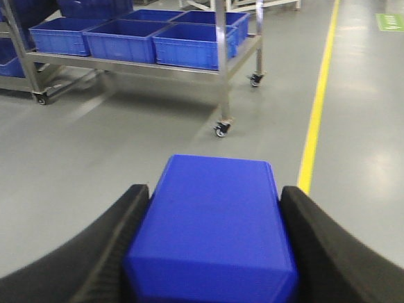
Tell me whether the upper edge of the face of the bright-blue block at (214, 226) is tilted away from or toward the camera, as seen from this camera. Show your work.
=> Normal (right, down, forward): x=0.01, y=-0.90, z=-0.44
Result: away
